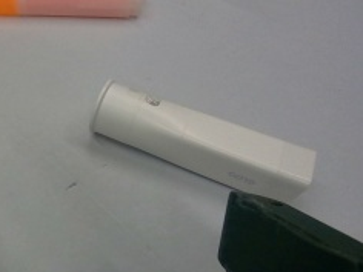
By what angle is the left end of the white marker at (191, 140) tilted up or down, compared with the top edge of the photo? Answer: Up by 21°
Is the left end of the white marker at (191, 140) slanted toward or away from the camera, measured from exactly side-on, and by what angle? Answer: Toward the camera by 5°
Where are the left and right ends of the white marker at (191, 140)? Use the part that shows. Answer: (97, 103) and (308, 185)
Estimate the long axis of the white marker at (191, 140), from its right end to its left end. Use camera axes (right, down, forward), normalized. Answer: (-0.91, -0.40, -0.05)
